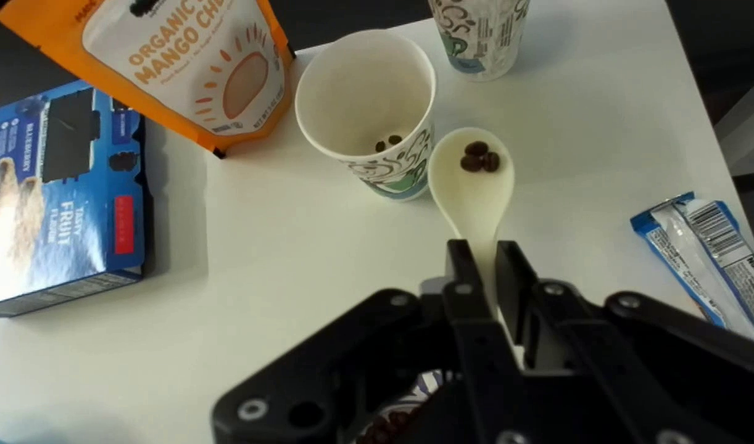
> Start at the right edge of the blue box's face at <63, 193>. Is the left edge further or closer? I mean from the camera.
Further
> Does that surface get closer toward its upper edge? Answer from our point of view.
No
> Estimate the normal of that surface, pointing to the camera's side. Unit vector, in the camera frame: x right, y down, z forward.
x=-0.22, y=-0.29, z=-0.93
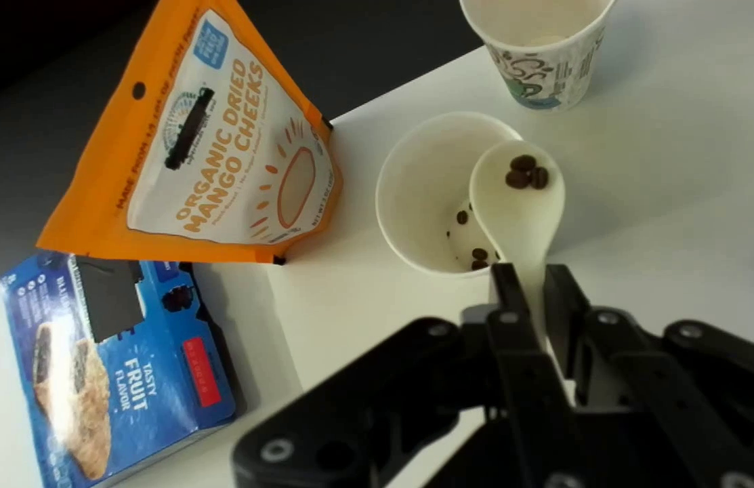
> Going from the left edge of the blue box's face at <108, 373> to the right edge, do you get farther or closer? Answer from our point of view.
Closer
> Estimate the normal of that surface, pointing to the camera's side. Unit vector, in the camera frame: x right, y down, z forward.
x=-0.35, y=-0.17, z=-0.92
